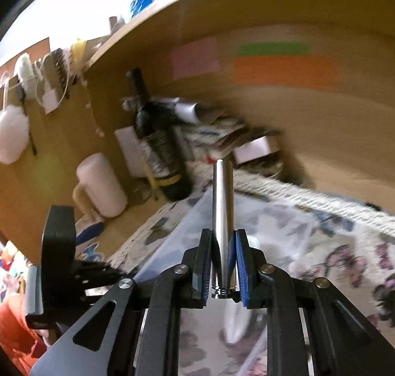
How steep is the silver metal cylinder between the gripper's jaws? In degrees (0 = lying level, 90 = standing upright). 13 degrees.
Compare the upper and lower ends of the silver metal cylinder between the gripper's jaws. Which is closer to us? Lower.
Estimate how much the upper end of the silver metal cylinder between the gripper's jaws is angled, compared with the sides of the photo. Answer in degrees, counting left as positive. 1
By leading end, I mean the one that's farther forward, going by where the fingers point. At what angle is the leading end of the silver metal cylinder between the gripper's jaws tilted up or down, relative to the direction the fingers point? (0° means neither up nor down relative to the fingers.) 40 degrees up.
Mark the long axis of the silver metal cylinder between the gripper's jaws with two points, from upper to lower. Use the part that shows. (222, 159) and (224, 298)
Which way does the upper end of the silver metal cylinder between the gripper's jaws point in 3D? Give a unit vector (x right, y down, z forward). x=0.07, y=-0.80, z=0.59
